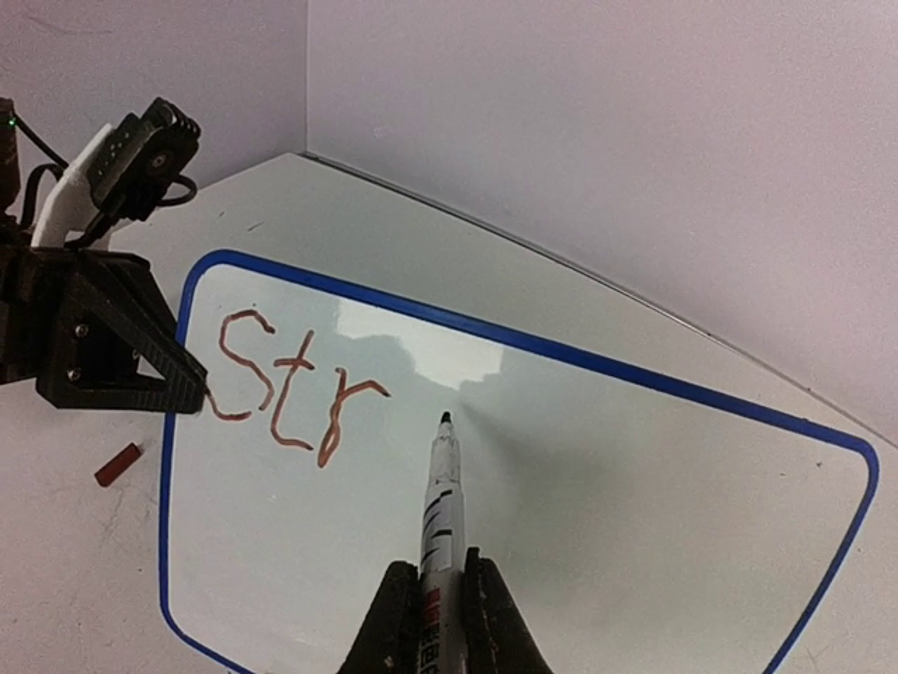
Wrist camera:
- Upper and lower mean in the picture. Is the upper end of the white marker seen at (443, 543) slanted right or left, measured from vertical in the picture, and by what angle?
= 1° right.
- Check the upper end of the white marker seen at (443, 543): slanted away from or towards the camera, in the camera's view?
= Away from the camera.
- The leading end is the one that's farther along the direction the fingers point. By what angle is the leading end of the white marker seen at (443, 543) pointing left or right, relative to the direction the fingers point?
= 2° right.
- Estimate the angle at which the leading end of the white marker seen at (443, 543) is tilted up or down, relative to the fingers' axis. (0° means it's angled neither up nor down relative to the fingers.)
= 6° down.
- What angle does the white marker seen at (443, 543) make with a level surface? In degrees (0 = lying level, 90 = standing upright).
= 22°.
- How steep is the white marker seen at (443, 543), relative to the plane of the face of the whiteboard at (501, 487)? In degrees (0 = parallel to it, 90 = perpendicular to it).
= 77°.
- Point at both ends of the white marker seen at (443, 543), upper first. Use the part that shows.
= (446, 413) and (440, 673)
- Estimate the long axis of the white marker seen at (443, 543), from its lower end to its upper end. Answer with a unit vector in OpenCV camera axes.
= [0.00, -0.34, 0.94]
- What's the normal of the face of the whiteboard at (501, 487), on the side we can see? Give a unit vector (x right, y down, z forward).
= [-0.14, 0.15, -0.98]
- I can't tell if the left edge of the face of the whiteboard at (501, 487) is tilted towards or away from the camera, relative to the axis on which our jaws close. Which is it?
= Away from the camera.
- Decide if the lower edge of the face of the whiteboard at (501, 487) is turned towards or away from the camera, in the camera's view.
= Away from the camera.
